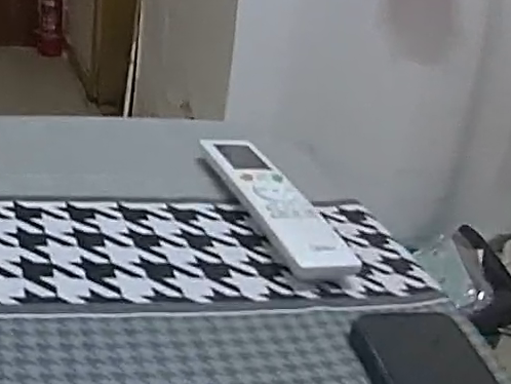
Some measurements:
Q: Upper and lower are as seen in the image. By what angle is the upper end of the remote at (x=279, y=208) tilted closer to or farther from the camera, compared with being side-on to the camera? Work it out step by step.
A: Ends: upper (x=206, y=133); lower (x=347, y=286)
Axis, lower to upper (right, down, forward): x=-0.44, y=-0.45, z=0.78
Result: Farther from the camera by 51°
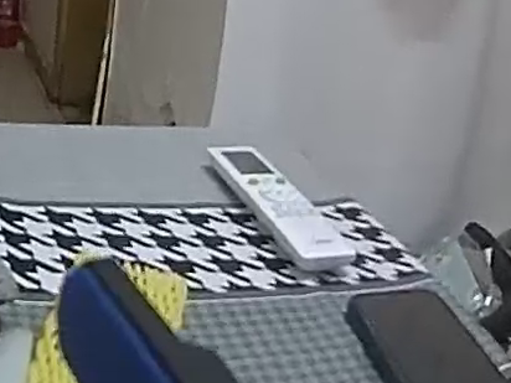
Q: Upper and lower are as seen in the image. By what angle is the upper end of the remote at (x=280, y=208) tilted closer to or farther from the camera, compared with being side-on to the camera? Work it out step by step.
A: Ends: upper (x=215, y=142); lower (x=343, y=276)
Axis, lower to upper (right, down, forward): x=-0.46, y=-0.44, z=0.77
Result: Farther from the camera by 49°
